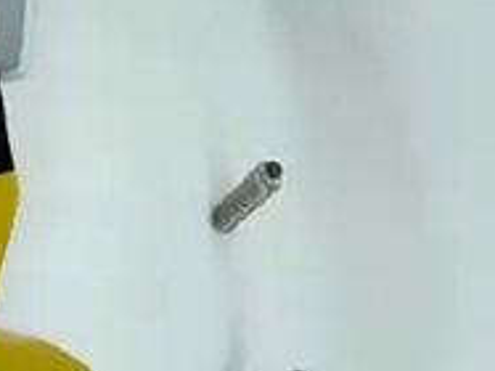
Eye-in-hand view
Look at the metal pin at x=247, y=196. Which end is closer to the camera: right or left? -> Right
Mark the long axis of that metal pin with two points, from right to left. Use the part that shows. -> x=280, y=164 and x=213, y=227
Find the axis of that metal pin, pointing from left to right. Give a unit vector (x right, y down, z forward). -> (0.46, -0.43, -0.78)
